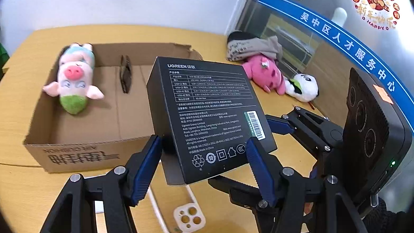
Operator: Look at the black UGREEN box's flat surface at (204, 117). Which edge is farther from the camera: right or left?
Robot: The right edge
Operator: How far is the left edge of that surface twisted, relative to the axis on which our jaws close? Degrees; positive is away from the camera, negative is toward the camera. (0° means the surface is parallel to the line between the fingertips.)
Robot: -25
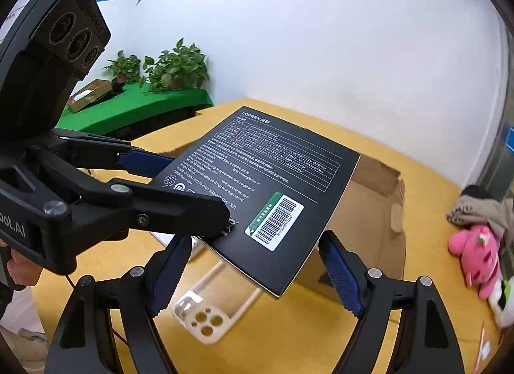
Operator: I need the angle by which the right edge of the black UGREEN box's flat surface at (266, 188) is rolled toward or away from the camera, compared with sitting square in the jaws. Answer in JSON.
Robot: {"direction": "toward", "degrees": 5}
